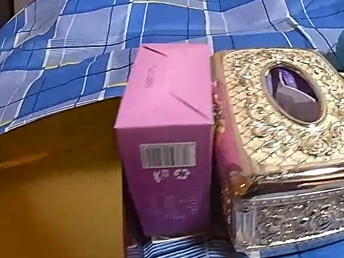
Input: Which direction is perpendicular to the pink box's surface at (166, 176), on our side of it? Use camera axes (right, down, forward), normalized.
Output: [-0.03, 0.65, -0.76]
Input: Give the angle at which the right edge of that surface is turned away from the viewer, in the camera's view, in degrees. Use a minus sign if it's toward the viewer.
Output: -1
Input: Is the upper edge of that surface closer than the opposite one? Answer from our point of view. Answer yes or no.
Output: Yes.
